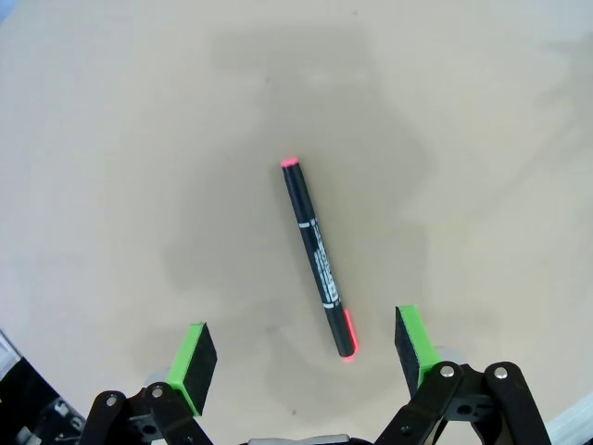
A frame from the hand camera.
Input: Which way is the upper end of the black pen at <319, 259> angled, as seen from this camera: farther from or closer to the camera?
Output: Closer
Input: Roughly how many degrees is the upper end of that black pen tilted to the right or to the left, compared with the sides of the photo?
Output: Left by 18 degrees
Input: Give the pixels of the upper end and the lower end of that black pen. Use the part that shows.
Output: <286, 159> and <350, 359>
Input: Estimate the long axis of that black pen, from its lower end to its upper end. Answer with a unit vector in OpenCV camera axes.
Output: x=-0.30, y=-0.90, z=-0.31
